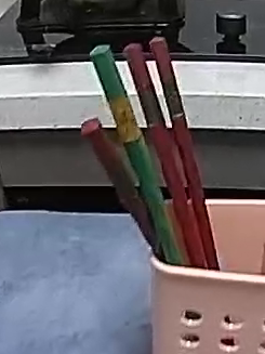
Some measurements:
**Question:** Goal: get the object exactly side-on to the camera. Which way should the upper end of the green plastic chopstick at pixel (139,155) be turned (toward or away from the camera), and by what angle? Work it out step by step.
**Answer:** Ends: upper (97,46); lower (178,266)
Axis, lower to upper (right, down, forward): [-0.31, -0.83, -0.46]
Result: Turn it away from the camera by 27°

